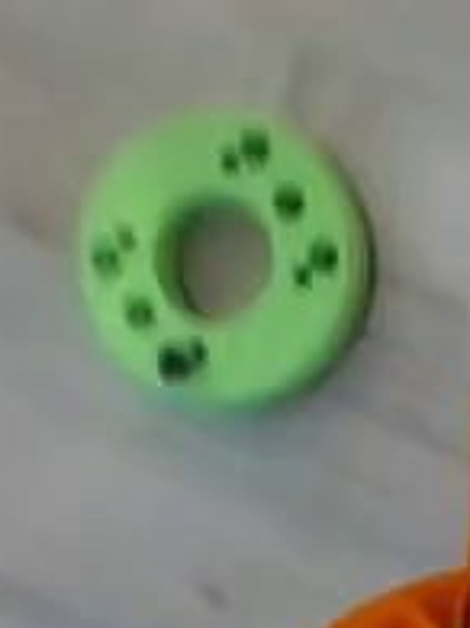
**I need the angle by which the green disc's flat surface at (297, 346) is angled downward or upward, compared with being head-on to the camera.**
6 degrees upward

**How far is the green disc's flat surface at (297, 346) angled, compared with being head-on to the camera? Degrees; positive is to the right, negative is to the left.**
-16

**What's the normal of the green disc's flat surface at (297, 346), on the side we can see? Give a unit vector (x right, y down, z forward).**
x=-0.32, y=-0.12, z=-0.94

